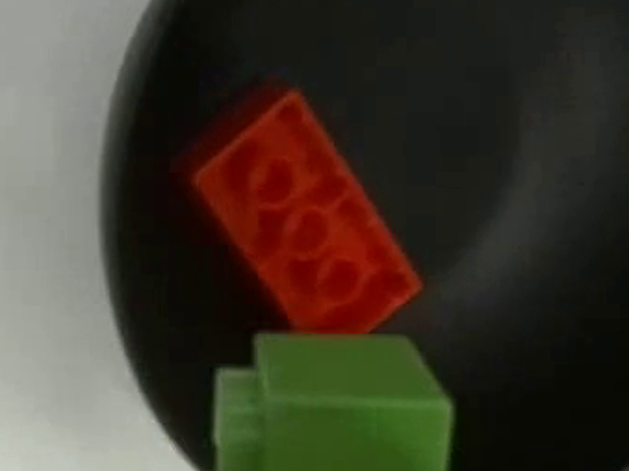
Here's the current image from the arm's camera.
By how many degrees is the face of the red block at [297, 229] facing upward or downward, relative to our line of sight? Down by 11 degrees
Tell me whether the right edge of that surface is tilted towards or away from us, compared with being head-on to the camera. Away
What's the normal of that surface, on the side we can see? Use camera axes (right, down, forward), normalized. x=0.39, y=0.18, z=-0.90
